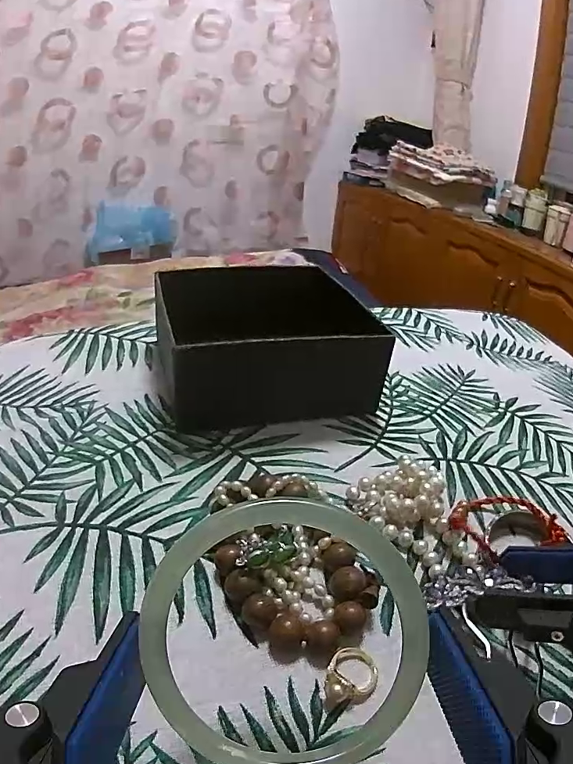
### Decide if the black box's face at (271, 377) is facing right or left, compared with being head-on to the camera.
Right.

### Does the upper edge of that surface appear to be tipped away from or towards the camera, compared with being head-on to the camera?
Towards.

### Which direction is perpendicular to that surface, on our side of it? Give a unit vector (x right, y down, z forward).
(0.30, 0.54, -0.79)

